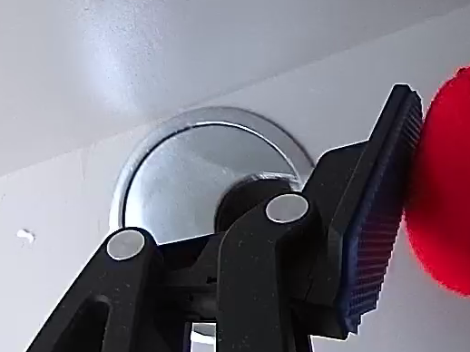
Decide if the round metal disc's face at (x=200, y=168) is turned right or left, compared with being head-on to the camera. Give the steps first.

Normal (right, down, forward): (-0.34, -0.30, -0.89)
Result: left

